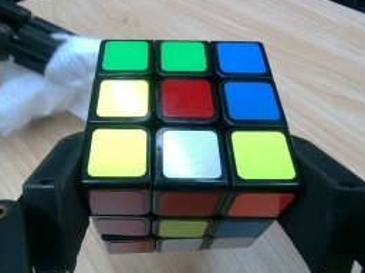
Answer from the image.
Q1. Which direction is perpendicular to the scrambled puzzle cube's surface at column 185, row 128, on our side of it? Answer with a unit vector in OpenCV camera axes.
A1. (0.09, -0.58, -0.81)

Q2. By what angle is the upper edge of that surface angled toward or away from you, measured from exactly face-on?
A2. Away from me by 37 deg

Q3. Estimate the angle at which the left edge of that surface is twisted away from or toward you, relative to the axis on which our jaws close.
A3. 0 deg

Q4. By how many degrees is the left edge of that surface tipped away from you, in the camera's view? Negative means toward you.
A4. -7

